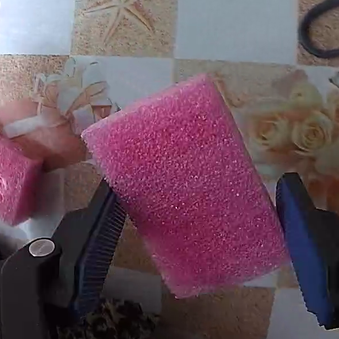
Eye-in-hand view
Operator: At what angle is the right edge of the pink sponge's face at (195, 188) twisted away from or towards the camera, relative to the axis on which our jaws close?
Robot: 4 degrees towards the camera.
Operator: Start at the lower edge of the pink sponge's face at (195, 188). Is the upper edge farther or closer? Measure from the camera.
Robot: Closer.
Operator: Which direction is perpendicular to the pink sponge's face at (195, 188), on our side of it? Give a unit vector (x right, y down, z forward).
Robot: x=-0.16, y=0.29, z=-0.95
